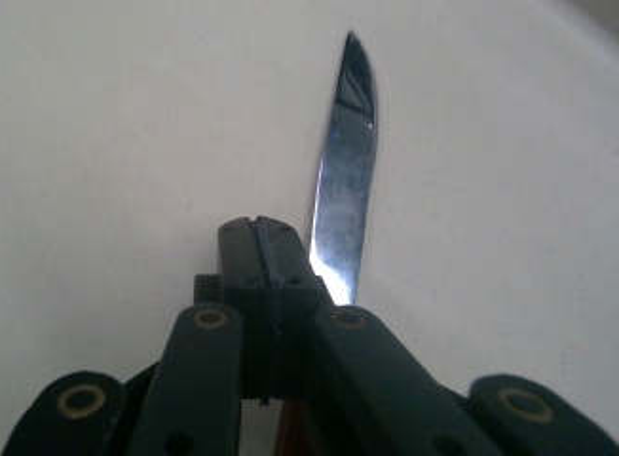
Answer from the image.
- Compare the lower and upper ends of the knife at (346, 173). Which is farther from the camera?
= Upper
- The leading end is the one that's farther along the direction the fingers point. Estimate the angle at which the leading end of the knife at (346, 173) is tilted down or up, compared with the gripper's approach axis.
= Up by 55°
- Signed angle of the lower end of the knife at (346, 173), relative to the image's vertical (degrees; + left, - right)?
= 7
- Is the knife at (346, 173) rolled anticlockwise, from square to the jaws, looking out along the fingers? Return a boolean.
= False
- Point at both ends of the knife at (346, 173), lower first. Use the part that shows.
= (330, 301) and (362, 32)
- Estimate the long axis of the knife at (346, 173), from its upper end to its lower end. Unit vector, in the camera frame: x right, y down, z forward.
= [-0.13, 0.94, -0.32]
